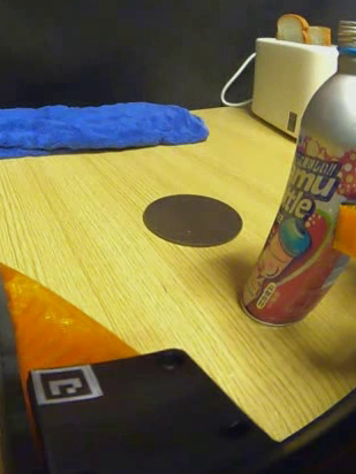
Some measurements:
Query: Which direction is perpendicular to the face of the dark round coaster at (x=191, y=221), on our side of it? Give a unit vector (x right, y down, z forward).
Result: x=0.15, y=-0.80, z=-0.58
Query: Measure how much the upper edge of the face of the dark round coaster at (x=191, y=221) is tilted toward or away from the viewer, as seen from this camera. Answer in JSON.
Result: {"direction": "away", "degrees": 57}
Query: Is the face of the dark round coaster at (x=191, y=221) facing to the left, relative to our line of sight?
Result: No.
